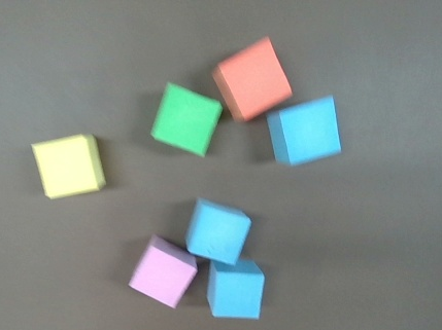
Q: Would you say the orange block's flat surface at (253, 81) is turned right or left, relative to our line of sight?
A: right
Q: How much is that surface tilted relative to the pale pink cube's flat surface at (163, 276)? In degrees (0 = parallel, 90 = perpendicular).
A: 1°
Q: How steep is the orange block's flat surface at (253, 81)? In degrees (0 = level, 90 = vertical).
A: 0°
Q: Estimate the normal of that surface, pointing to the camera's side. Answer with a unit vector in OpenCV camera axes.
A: [0.14, 0.07, -0.99]
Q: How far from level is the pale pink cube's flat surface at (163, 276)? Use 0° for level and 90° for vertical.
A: 0°
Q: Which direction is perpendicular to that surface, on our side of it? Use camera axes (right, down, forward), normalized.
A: [0.14, 0.06, -0.99]
